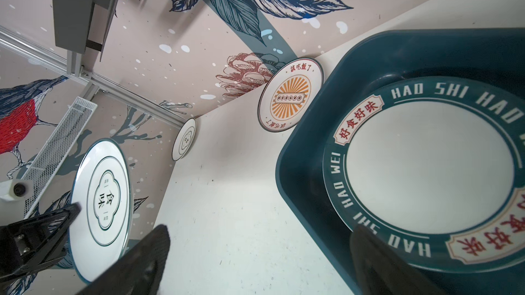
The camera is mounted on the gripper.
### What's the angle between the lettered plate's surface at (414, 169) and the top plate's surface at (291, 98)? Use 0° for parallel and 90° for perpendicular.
2 degrees

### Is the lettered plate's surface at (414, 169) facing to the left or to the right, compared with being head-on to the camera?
left

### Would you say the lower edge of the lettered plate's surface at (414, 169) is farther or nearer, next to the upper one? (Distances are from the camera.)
nearer

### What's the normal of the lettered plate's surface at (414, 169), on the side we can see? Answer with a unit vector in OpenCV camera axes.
x=-0.70, y=-0.36, z=-0.62

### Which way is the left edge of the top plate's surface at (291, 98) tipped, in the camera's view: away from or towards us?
away

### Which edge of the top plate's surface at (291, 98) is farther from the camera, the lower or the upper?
upper

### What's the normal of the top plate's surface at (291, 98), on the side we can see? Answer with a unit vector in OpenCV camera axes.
x=-0.68, y=-0.34, z=-0.65

